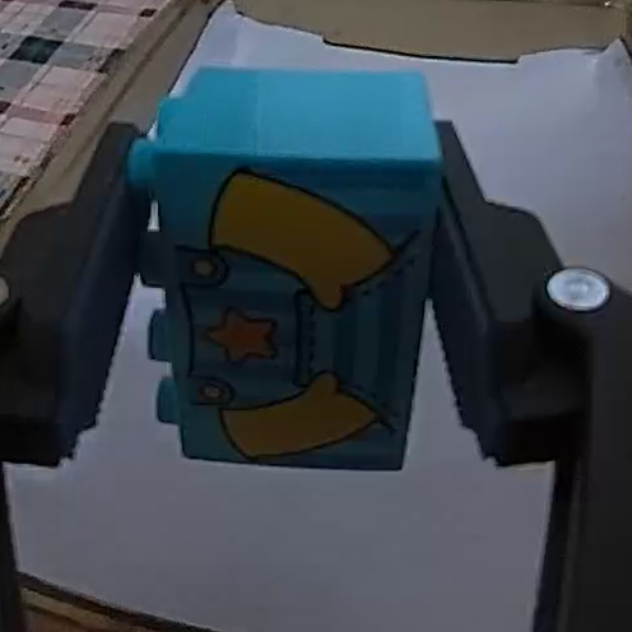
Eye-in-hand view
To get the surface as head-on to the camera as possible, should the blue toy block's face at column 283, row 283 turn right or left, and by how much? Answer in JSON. {"turn": "right", "degrees": 6}
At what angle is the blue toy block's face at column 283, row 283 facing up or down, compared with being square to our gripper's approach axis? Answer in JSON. {"direction": "up", "degrees": 5}
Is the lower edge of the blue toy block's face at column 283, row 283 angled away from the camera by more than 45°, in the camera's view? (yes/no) no
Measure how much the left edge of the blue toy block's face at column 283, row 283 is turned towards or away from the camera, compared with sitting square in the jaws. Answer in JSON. {"direction": "away", "degrees": 6}
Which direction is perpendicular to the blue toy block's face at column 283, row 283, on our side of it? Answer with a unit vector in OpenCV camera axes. [-0.05, 0.60, -0.80]
